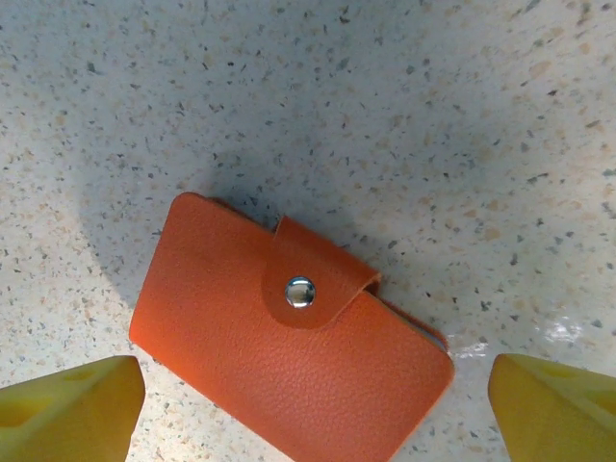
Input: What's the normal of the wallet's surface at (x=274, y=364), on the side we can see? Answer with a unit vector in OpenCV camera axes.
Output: [-0.31, 0.23, -0.92]
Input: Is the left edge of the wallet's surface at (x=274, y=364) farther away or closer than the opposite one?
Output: Farther away.
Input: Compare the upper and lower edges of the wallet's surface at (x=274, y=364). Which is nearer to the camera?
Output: The upper edge.
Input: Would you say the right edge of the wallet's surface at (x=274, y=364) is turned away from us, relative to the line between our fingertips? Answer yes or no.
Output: No.
